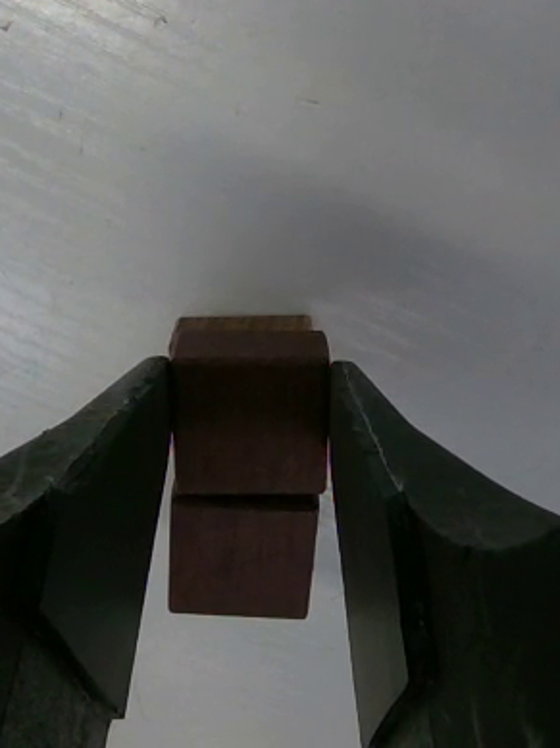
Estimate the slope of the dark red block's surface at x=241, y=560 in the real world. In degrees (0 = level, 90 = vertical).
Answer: 3°
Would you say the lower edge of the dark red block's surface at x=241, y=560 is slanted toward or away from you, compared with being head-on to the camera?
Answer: Away from me
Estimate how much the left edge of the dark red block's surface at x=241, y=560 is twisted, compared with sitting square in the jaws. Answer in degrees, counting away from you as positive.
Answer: -1
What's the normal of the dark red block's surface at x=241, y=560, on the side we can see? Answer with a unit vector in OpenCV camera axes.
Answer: [0.02, 0.41, -0.91]
